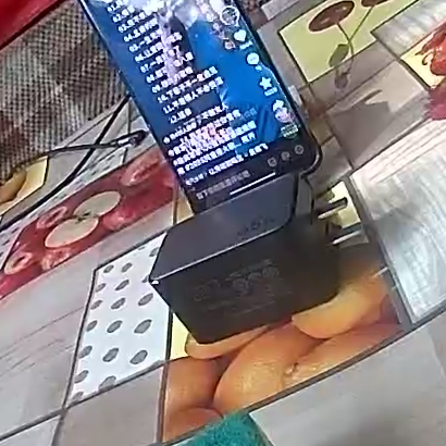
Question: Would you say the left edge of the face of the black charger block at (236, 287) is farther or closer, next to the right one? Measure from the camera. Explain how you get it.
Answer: Normal (right, down, forward): (-0.18, 0.51, -0.84)
Result: Farther

